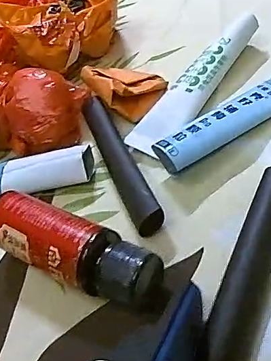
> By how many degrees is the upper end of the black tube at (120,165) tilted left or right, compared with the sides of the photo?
Left by 27°
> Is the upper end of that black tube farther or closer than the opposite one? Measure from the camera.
Farther
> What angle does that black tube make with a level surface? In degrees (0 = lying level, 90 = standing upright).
1°
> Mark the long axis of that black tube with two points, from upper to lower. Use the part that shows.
(88,97) and (156,231)
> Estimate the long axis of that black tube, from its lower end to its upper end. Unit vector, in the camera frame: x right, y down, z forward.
(-0.34, -0.62, 0.71)
